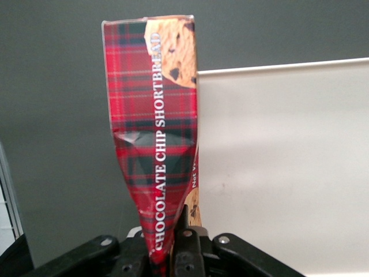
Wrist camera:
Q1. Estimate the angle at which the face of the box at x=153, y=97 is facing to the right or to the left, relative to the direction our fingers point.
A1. 3° left

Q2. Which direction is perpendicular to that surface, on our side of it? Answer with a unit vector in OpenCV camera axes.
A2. (-0.06, 0.10, -0.99)

